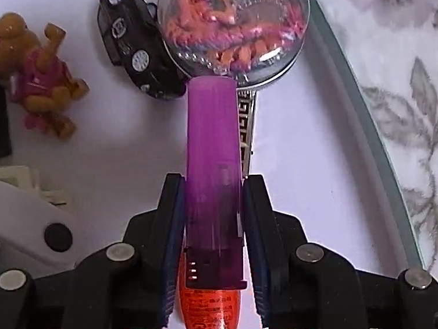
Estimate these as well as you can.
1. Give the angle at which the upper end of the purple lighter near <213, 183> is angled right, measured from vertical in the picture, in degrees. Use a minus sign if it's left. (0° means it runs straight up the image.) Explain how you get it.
Ends: upper <214, 76>; lower <211, 289>
Result: 1
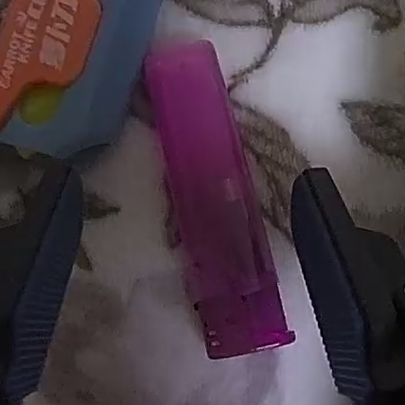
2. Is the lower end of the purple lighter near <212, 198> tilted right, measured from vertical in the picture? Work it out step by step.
Ends: lower <249, 356>; upper <175, 40>
Result: Yes.
